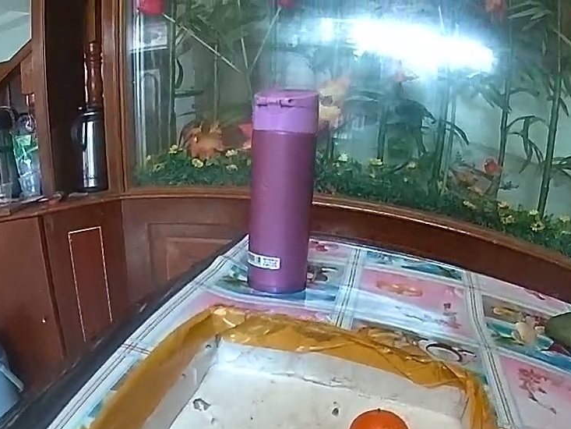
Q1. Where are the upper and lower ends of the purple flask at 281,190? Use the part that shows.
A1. 285,88 and 277,295

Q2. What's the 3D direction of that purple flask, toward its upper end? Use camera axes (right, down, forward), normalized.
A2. (0.05, -0.99, -0.16)

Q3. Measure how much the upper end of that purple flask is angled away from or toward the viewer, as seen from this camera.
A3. toward by 7 deg

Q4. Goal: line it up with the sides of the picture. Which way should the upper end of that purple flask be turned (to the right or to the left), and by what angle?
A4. turn it left by 2 deg

